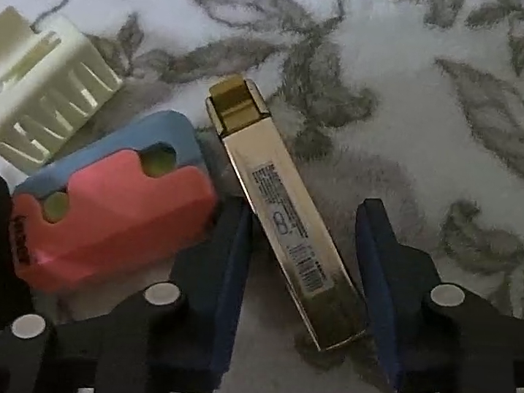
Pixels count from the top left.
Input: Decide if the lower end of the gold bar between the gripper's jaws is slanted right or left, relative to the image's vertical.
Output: right
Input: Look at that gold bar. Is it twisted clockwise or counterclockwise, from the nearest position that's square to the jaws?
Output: counterclockwise
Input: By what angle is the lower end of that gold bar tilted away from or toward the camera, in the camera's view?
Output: 16° toward
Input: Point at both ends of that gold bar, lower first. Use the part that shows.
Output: (351,341) and (222,79)
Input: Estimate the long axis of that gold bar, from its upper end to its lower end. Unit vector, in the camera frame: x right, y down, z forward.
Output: [0.40, 0.87, -0.29]
